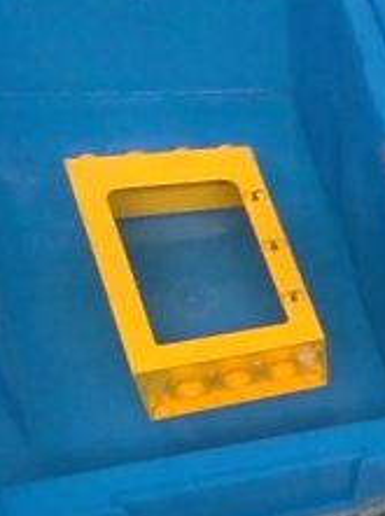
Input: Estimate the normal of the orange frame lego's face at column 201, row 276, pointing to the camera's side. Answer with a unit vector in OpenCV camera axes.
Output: x=-0.08, y=-0.58, z=-0.81
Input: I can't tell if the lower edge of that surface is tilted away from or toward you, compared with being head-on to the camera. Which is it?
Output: Toward.
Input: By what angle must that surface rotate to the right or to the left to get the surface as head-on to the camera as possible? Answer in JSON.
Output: {"turn": "right", "degrees": 5}
